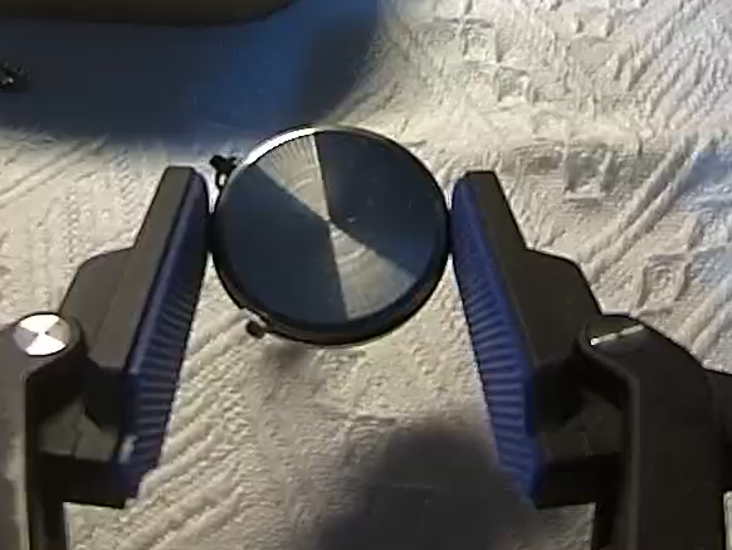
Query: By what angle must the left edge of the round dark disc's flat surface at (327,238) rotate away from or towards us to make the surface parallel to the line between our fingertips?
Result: turn it towards us by 2°
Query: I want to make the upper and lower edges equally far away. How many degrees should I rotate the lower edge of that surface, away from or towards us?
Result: turn it away from us by 25°
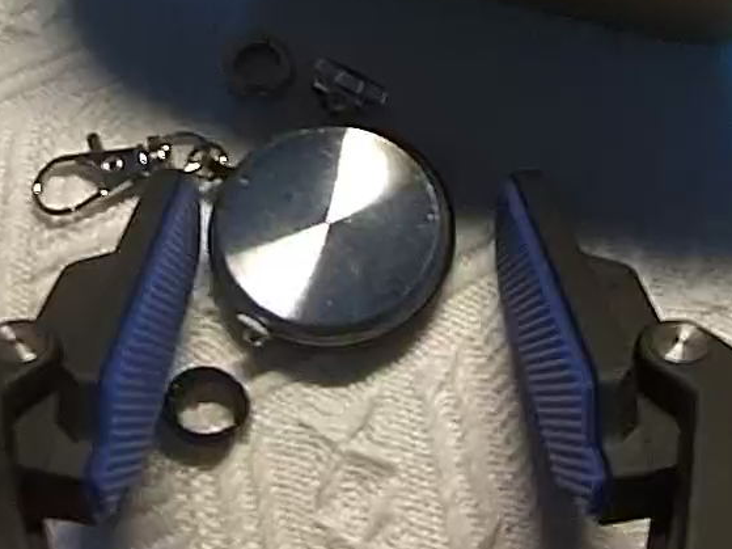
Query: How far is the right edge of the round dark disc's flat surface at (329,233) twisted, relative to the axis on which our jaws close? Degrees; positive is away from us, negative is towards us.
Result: -3
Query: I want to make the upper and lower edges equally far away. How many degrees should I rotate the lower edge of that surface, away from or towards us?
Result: turn it away from us by 19°
